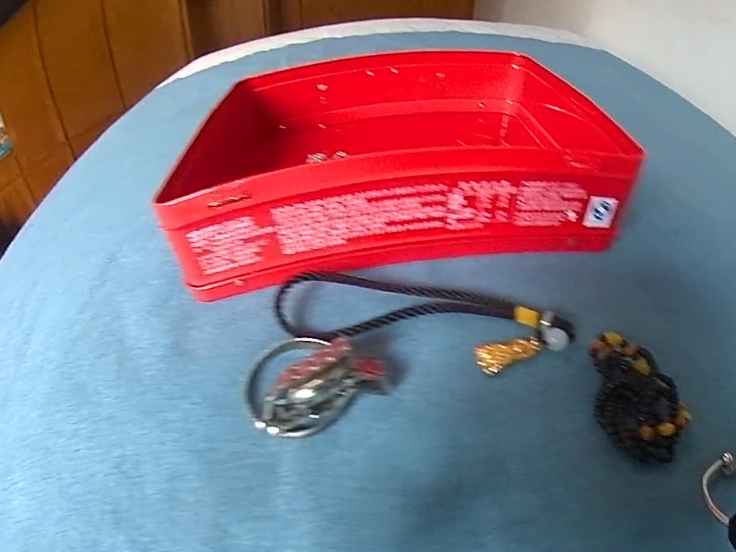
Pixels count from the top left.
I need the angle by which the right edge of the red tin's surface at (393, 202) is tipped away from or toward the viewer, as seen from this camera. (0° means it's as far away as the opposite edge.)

7° away from the viewer

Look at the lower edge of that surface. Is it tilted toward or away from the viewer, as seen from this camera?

Away from the viewer

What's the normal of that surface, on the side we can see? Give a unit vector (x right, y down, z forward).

x=0.08, y=0.65, z=-0.76

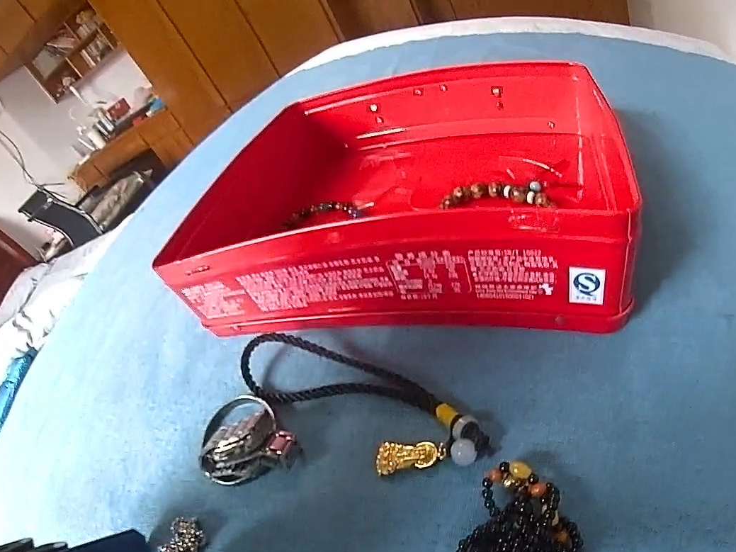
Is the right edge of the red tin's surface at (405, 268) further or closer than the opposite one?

Closer

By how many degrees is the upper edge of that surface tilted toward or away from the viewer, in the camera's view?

43° toward the viewer

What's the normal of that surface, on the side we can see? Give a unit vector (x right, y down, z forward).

x=-0.25, y=0.69, z=-0.68

